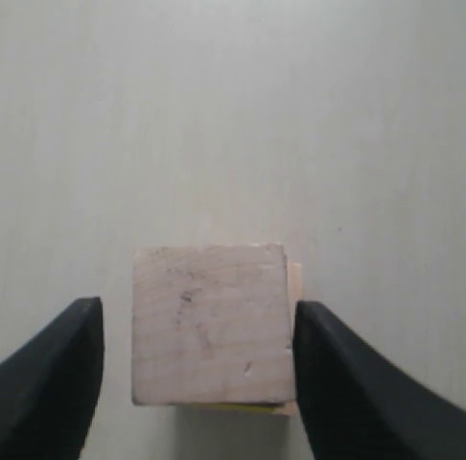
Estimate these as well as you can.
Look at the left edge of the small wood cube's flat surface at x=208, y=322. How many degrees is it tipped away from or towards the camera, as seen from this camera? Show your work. Normal (right, down, forward): x=-0.01, y=-0.26, z=-0.96
Result: away from the camera by 3°
